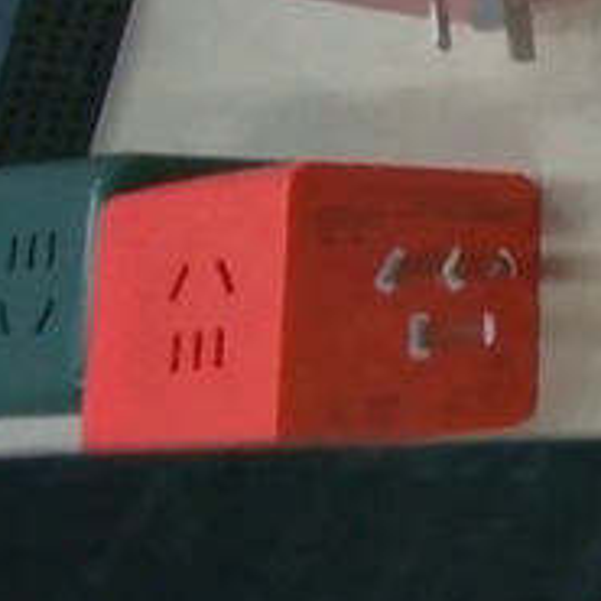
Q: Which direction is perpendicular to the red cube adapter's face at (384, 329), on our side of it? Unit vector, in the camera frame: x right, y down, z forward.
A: x=0.56, y=-0.03, z=-0.83
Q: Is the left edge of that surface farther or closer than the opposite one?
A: closer
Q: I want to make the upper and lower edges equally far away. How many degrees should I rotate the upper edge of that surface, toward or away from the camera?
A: turn it 1° toward the camera
